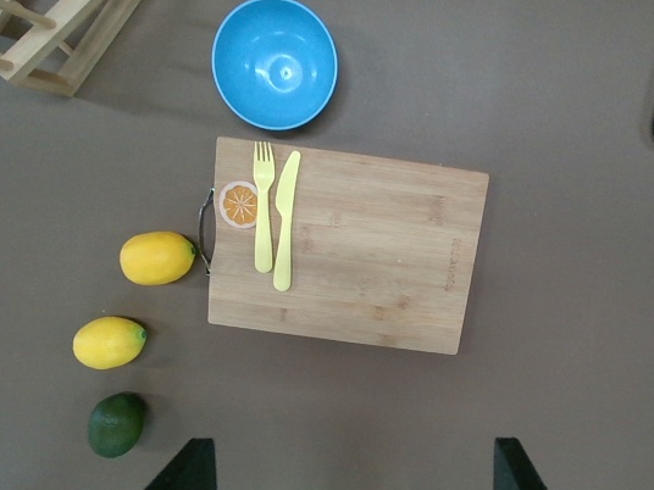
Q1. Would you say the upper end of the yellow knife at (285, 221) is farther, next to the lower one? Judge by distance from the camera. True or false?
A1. false

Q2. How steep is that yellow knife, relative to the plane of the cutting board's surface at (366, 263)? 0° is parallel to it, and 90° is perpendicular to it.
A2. 0°

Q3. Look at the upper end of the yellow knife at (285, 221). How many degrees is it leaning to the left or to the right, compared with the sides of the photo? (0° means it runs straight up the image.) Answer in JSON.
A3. {"direction": "right", "degrees": 2}

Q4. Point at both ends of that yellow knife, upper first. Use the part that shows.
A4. (288, 150) and (282, 290)

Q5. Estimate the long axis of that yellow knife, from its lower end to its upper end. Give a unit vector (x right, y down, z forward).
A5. x=0.06, y=-0.98, z=-0.19

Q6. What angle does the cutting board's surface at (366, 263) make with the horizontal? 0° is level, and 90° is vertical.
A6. 0°

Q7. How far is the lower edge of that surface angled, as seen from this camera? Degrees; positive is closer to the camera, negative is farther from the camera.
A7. -13

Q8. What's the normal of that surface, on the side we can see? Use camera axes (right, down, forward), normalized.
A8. x=-0.12, y=0.18, z=-0.98

